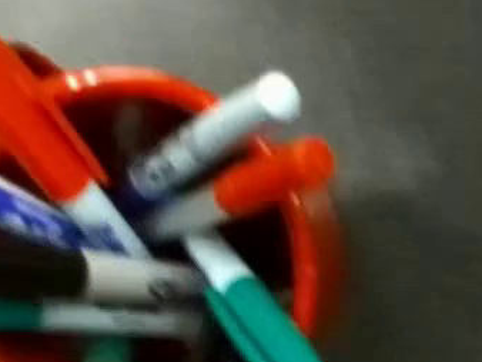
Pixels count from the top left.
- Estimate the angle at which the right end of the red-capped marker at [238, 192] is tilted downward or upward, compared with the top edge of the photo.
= 24° up.
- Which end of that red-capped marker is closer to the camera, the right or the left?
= Right.
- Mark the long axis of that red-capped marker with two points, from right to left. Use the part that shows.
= [331, 150] and [144, 234]
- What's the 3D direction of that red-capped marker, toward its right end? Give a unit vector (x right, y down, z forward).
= [0.58, -0.28, -0.76]
